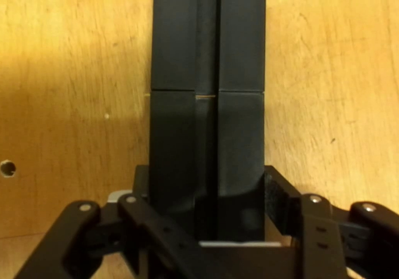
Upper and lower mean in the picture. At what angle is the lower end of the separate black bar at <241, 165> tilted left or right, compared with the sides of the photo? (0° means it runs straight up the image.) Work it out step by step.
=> Ends: lower <239, 242>; upper <243, 90>
Result: 2° left
